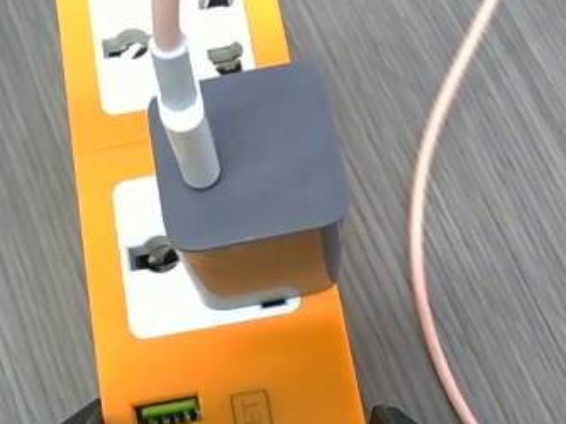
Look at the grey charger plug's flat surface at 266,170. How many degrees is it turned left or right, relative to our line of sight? 2 degrees left
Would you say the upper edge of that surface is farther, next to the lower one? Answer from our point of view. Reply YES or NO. YES
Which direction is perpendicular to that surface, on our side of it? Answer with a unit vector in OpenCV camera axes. (-0.01, -0.39, -0.92)
